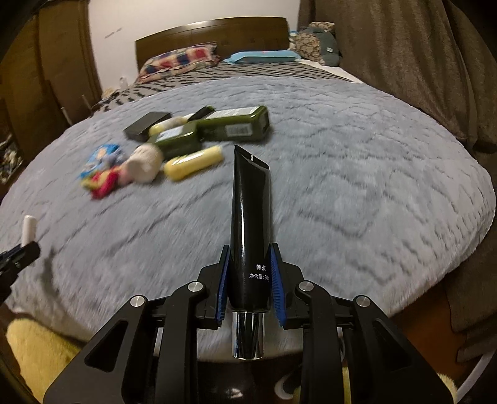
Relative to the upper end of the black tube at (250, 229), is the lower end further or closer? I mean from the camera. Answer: Closer
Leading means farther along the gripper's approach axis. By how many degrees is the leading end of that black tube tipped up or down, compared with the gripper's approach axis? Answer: 39° up
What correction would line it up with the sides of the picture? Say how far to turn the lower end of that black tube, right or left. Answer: Turn it 3° right
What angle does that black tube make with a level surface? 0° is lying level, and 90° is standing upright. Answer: 7°
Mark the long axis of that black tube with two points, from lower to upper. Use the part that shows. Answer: (246, 312) and (254, 145)
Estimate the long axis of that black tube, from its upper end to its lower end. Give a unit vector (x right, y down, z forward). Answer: [-0.04, 0.79, -0.60]
